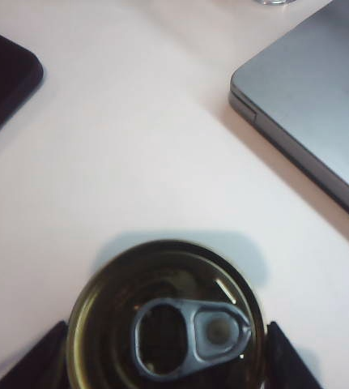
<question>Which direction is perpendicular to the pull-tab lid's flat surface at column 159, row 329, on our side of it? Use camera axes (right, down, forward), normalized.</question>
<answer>(-0.11, -0.34, -0.94)</answer>
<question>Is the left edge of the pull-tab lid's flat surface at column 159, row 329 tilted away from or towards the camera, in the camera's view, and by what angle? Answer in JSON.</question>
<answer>{"direction": "away", "degrees": 8}</answer>
